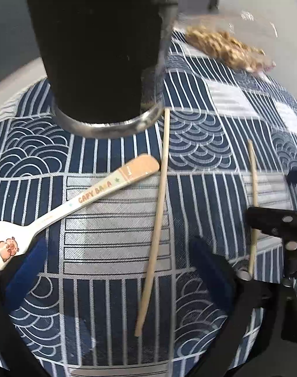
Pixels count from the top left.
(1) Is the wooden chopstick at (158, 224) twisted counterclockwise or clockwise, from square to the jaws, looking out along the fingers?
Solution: Clockwise.
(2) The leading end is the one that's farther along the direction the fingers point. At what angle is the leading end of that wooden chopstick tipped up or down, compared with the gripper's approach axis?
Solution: 53 degrees up.
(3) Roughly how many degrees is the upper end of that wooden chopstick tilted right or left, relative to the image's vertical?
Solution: 8 degrees right.
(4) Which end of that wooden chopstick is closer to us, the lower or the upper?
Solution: Lower.
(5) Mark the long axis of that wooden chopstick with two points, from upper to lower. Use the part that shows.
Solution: (167, 108) and (136, 336)
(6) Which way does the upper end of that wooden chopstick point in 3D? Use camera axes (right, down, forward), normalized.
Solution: (0.12, -0.91, 0.40)
